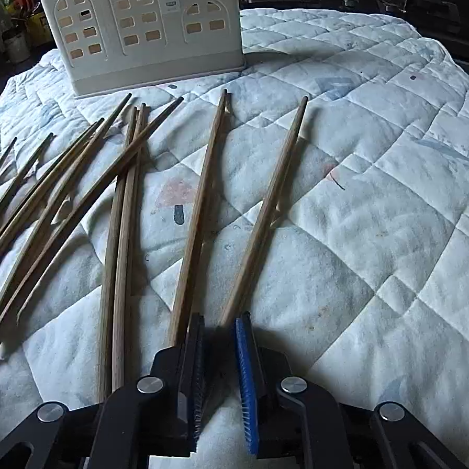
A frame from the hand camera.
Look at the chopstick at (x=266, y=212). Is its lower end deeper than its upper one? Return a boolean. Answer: false
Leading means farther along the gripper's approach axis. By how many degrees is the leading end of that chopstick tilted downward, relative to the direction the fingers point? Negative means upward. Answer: -39
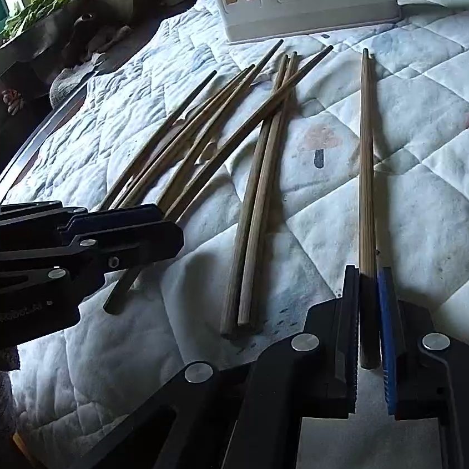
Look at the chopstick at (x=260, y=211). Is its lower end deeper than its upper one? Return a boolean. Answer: false
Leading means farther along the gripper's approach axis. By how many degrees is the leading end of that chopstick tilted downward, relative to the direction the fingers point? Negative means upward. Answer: -33
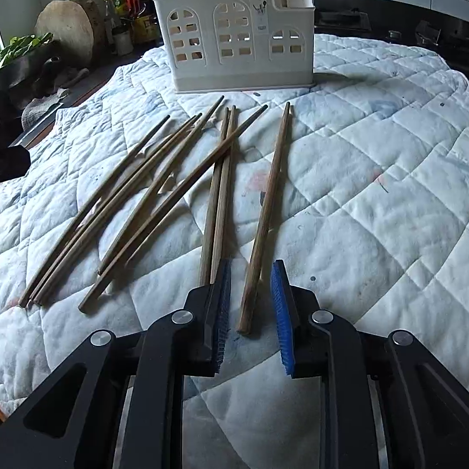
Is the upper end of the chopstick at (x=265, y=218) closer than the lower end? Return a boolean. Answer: false
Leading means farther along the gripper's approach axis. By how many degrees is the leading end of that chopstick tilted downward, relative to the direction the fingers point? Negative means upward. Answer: -33
